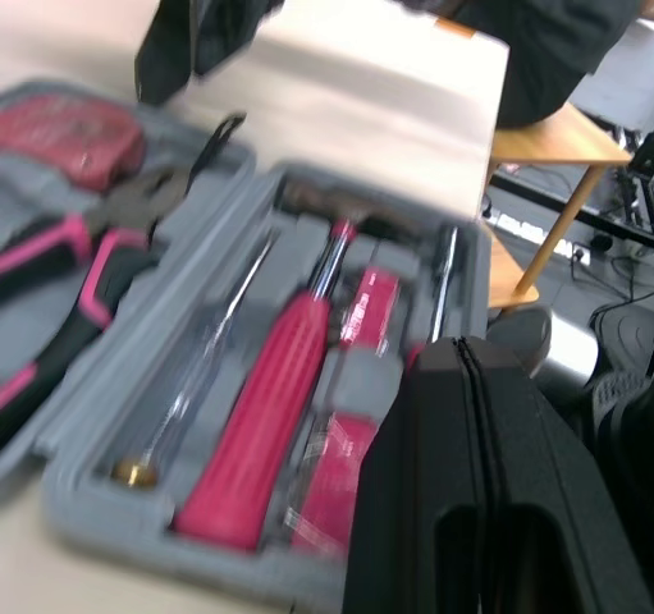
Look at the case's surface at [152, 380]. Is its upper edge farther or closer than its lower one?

Farther.

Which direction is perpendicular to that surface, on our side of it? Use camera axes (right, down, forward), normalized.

[0.16, -0.68, -0.72]

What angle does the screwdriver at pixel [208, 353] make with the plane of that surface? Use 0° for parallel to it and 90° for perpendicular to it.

1 degree.

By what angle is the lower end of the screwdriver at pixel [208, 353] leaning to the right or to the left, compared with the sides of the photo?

To the left by 27 degrees.

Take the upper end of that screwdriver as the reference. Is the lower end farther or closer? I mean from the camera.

Closer.

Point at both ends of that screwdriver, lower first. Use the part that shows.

[139, 490] and [270, 232]

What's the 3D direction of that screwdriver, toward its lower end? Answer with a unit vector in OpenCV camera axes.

[-0.21, 0.67, -0.71]

